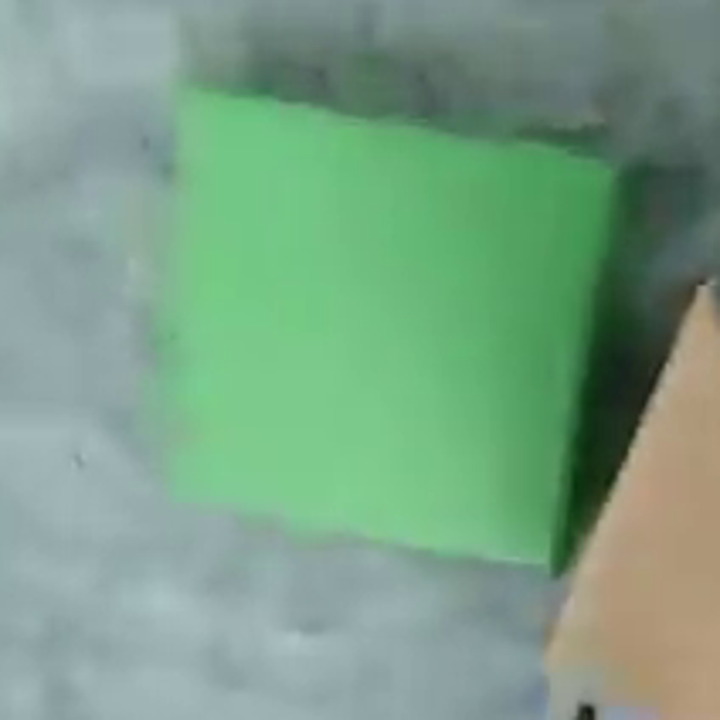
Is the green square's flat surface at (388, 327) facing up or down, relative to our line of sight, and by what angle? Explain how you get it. Normal (right, down, forward): [-0.24, 0.12, -0.96]
Result: 6 deg down
